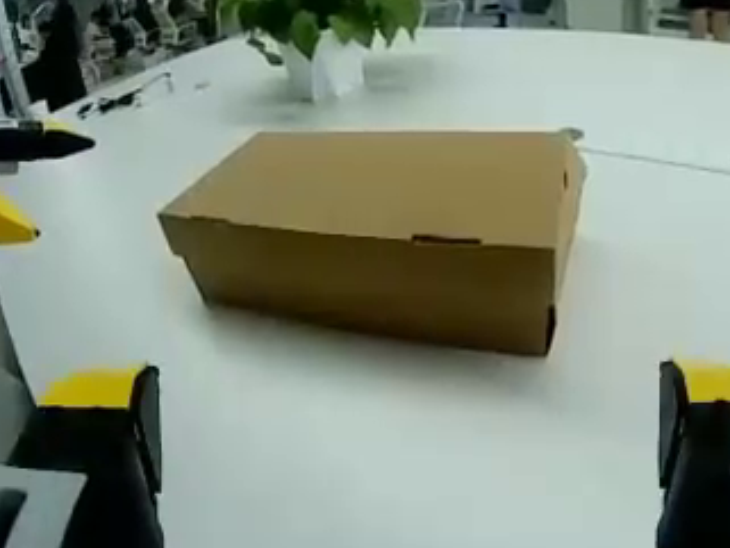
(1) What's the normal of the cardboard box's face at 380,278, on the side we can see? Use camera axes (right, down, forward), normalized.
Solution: x=-0.39, y=0.66, z=-0.64
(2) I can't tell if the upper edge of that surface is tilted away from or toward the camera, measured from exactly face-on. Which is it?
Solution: Toward.
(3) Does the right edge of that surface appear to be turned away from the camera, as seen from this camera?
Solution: No.
